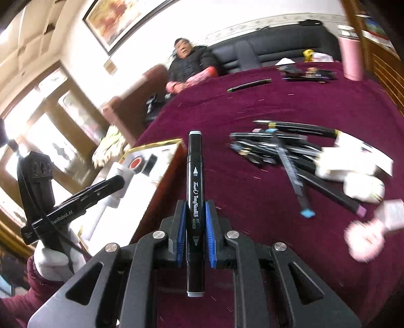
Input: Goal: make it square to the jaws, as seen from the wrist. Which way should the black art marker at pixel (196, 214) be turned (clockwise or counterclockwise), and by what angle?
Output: 0°
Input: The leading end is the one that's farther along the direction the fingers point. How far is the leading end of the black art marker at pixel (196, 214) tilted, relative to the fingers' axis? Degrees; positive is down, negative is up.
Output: -51
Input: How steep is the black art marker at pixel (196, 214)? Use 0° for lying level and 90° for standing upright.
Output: 17°
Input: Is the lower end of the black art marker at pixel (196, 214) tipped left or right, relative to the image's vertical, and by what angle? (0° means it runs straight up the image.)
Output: 0°
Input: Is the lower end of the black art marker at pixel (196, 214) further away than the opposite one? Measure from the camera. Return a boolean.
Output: false
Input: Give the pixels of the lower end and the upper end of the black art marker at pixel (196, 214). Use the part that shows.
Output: (195, 297) and (195, 131)
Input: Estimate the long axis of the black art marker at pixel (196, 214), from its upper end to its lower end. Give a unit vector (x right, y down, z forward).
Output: [0.02, 0.91, -0.42]
